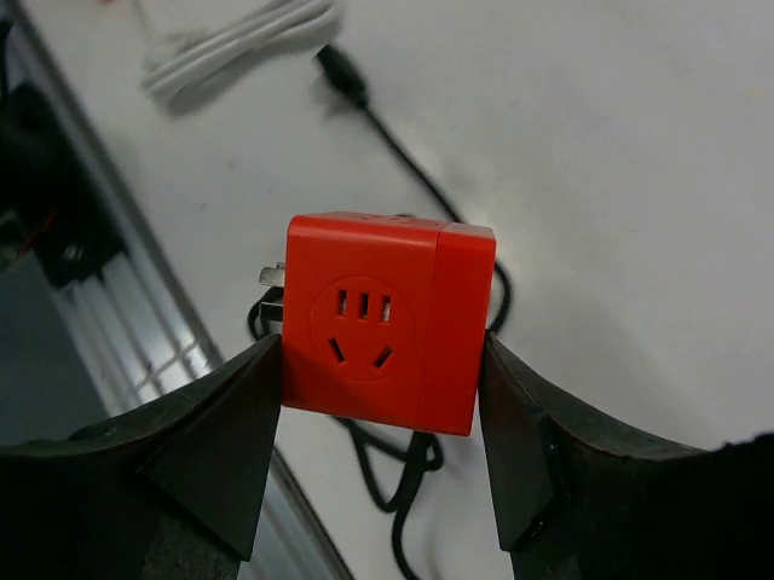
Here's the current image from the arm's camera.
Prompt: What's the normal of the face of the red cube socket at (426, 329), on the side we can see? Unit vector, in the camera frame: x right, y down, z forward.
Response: (-0.18, 0.16, -0.97)

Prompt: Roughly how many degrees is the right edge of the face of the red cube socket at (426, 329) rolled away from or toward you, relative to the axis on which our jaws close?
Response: 8 degrees toward

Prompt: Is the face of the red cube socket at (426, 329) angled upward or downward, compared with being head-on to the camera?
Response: Down

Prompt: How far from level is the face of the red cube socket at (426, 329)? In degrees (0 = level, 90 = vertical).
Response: 19 degrees

